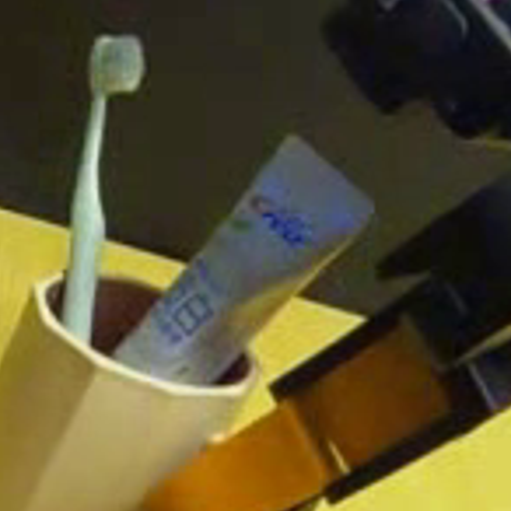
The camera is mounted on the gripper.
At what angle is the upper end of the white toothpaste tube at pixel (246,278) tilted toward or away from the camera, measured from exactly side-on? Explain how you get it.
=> Ends: upper (341,170); lower (145,383)
Axis, lower to upper (right, down, forward): [0.62, -0.75, -0.22]
Result: 14 deg toward the camera
